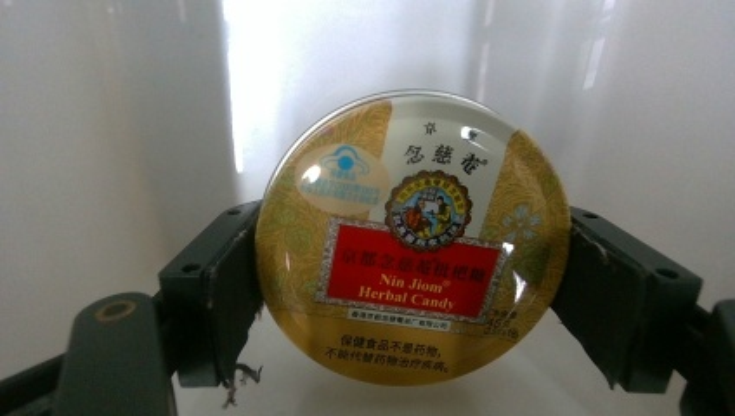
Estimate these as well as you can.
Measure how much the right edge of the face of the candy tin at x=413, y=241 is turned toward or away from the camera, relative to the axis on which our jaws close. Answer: Away by 1°.
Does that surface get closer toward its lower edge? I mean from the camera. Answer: No.
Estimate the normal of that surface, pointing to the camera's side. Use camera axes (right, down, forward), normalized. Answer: (0.02, 0.29, -0.96)
